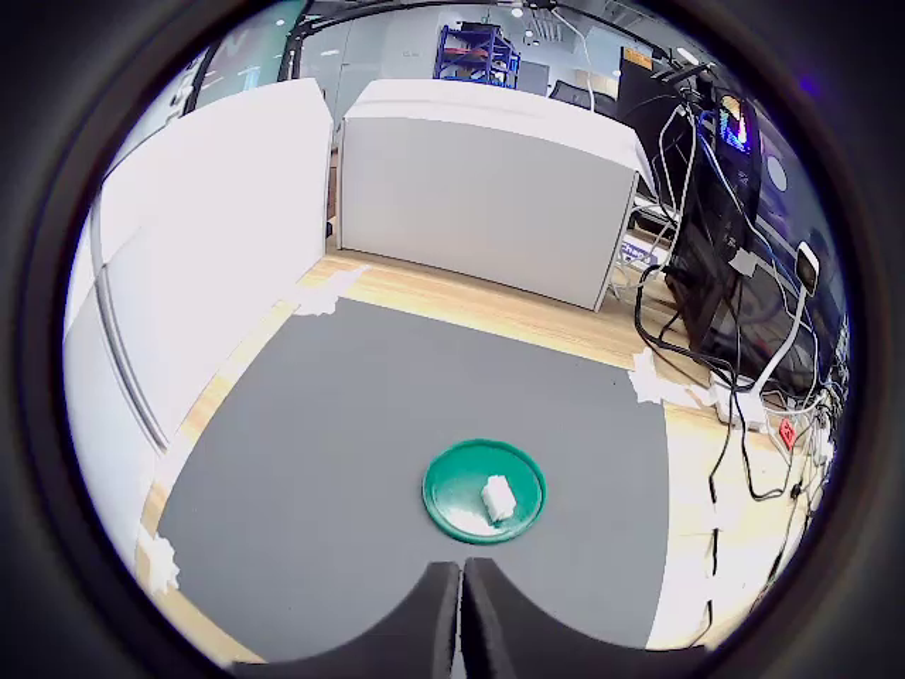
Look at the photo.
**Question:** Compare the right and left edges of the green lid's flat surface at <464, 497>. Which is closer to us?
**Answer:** left

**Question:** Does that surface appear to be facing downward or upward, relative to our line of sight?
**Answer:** up

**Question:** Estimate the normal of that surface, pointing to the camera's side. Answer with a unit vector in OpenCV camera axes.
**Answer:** [0.11, -0.76, -0.65]

